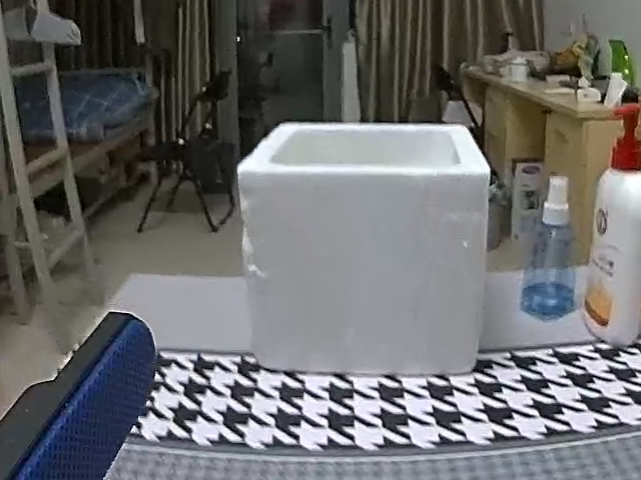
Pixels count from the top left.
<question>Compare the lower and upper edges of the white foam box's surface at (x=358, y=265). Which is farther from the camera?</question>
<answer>lower</answer>
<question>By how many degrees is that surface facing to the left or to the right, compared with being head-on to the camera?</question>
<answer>left by 4°</answer>
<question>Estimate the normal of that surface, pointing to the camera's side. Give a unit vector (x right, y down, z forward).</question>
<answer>(-0.13, 0.35, -0.93)</answer>
